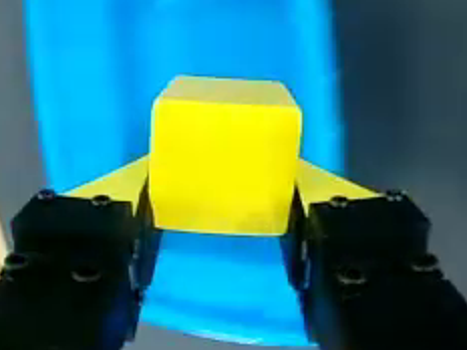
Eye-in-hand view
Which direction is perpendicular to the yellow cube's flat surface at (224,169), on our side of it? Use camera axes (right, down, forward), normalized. x=-0.03, y=0.37, z=-0.93
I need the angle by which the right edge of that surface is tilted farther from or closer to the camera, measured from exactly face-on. Closer to the camera by 3°
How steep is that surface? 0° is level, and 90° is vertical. 18°
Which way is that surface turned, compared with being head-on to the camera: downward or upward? Downward
